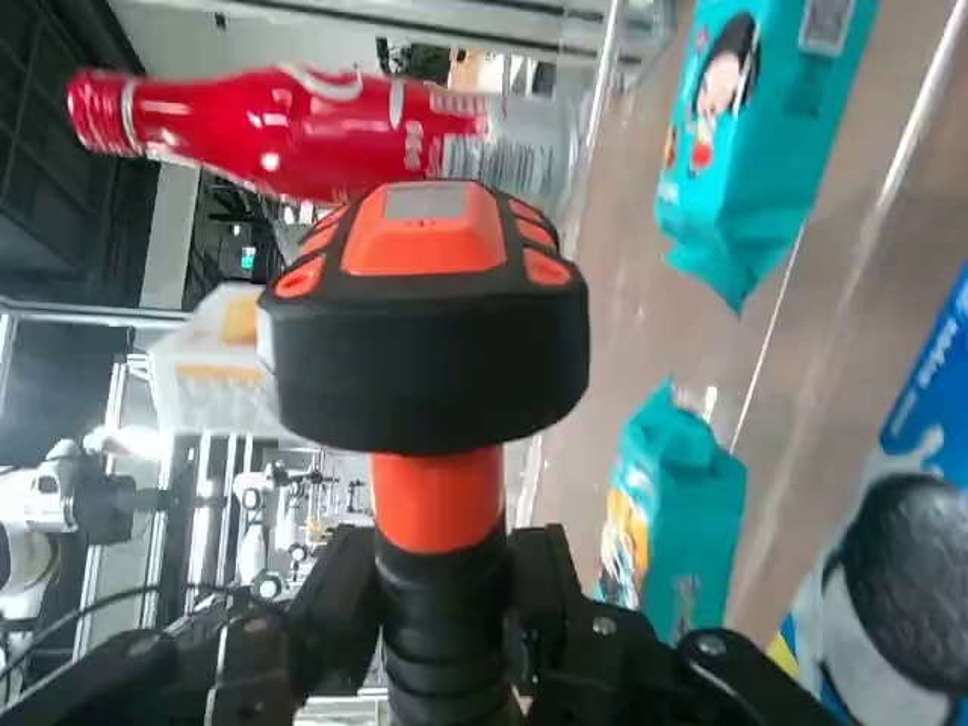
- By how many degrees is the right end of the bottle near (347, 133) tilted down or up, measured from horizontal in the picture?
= down by 3 degrees
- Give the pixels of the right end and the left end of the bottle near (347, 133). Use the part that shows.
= (577, 147) and (70, 117)
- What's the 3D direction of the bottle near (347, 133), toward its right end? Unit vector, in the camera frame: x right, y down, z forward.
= [1.00, 0.04, 0.04]
